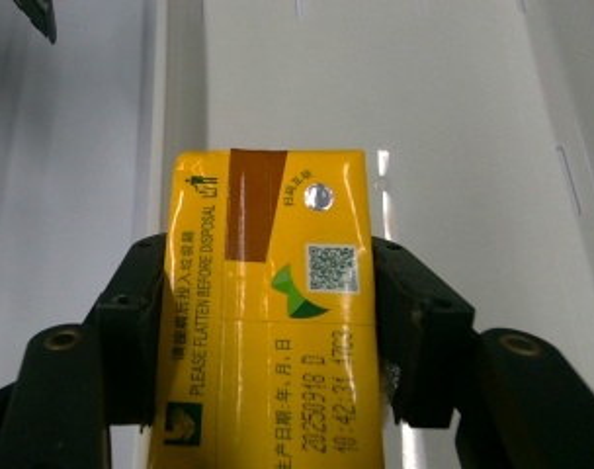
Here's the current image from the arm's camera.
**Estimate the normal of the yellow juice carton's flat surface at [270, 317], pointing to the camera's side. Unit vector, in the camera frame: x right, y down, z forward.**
(0.13, -0.27, -0.95)

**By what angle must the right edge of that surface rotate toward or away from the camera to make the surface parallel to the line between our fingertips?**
Turn it 2° away from the camera.

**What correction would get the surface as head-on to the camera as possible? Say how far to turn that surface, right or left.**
Turn it 4° left.

